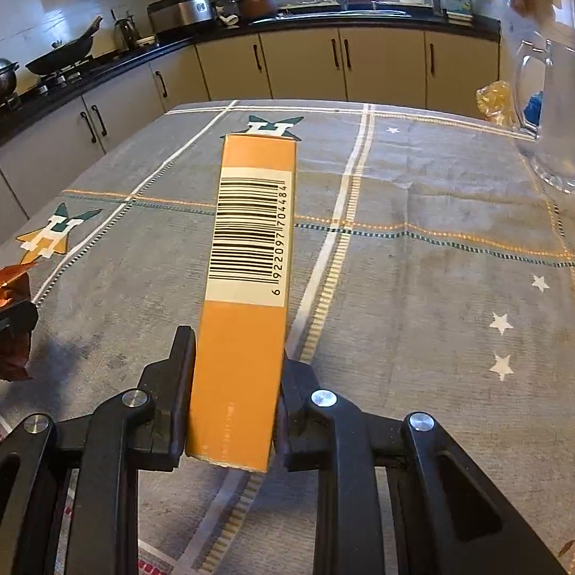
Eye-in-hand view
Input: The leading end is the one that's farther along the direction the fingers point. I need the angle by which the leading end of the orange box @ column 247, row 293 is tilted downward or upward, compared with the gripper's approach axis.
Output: 60° upward
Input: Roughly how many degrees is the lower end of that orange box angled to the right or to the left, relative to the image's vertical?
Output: 6° to the left
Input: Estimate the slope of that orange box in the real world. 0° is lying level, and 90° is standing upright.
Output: 30°
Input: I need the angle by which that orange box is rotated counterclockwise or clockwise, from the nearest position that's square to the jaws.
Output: 8° clockwise
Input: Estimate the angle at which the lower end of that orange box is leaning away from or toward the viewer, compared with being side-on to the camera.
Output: 11° toward the viewer
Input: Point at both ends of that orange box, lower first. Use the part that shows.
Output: column 225, row 469 and column 263, row 116
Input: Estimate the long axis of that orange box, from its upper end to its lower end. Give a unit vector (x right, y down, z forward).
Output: x=-0.08, y=0.98, z=-0.17
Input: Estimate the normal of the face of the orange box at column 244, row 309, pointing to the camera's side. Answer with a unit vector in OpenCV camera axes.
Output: x=0.06, y=-0.16, z=-0.98
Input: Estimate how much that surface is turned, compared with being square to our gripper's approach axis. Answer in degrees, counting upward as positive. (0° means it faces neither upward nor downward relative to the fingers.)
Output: 31
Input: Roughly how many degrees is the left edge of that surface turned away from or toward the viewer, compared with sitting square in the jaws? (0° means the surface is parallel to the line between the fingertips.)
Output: 8° away from the viewer
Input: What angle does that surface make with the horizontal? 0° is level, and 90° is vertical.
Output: 31°
